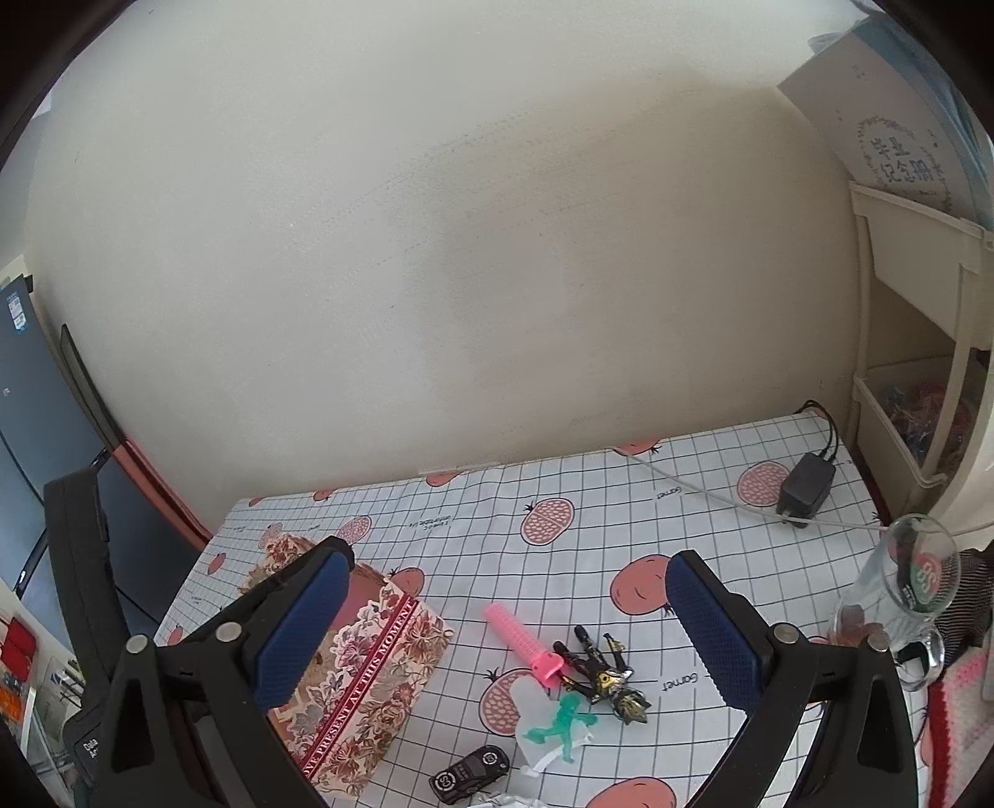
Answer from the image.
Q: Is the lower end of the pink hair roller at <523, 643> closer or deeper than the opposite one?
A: closer
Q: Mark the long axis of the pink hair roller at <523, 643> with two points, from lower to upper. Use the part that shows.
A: <561, 680> and <487, 605>
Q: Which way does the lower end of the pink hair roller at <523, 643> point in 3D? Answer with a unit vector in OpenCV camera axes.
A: (0.52, 0.15, -0.84)
